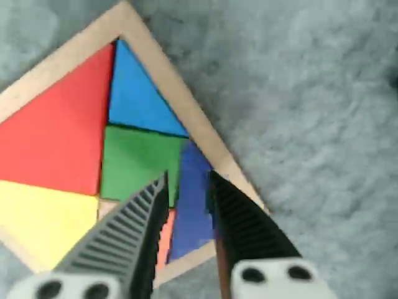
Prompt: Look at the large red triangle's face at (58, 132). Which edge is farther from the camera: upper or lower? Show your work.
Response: Normal (right, down, forward): x=0.00, y=0.37, z=-0.93
Result: Lower

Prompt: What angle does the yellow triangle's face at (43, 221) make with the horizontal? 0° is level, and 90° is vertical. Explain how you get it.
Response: Normal (right, down, forward): x=-0.01, y=0.39, z=-0.92
Up: x=-0.01, y=0.35, z=-0.94
Result: 2°

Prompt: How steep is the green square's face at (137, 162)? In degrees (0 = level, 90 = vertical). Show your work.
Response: Normal (right, down, forward): x=0.00, y=0.37, z=-0.93
Up: x=-0.01, y=0.35, z=-0.94
Result: 1°

